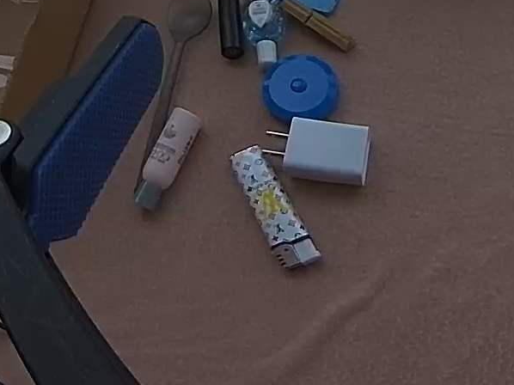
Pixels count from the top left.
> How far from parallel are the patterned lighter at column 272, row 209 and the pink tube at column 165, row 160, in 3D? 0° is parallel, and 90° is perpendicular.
50°
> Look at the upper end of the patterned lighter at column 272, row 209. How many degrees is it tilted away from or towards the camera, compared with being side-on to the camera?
18° away
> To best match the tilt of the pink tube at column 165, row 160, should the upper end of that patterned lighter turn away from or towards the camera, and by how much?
turn it 15° towards the camera
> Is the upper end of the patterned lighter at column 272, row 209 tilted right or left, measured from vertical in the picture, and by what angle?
27° left
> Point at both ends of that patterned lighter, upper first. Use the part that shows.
column 243, row 149 and column 303, row 267
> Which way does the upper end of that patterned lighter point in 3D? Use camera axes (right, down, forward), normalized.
x=-0.37, y=-0.86, z=0.34
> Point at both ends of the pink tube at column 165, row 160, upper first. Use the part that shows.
column 191, row 112 and column 140, row 208
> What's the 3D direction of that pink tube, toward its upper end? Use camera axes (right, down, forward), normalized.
x=0.42, y=-0.90, z=0.07
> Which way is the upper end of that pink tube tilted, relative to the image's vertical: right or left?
right
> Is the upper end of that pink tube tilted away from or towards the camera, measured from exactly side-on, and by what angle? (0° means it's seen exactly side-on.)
3° away
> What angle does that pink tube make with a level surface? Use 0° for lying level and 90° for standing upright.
5°
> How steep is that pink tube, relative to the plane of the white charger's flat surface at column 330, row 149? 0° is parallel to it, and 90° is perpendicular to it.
3°
